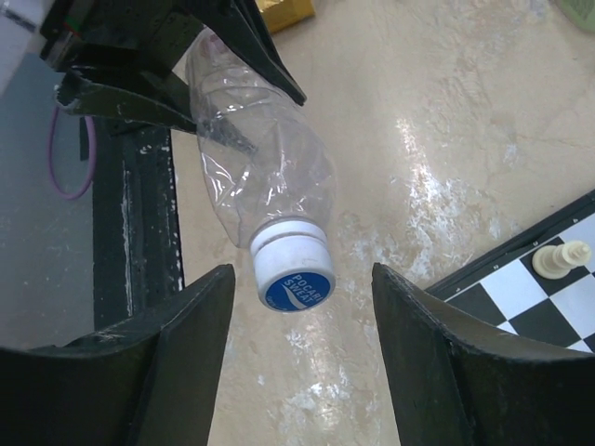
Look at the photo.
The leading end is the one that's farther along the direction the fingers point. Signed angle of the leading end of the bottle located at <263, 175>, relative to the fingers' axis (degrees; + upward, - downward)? 6
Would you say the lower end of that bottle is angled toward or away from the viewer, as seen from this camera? Toward
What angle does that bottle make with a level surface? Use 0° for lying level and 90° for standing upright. 13 degrees
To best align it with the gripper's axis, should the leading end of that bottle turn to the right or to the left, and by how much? Turn it right by 20 degrees
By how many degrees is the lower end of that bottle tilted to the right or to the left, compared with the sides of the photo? Right by 22 degrees
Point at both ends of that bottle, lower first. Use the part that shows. <315, 306> and <204, 28>
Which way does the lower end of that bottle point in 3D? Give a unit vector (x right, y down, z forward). [0.33, 0.77, -0.54]
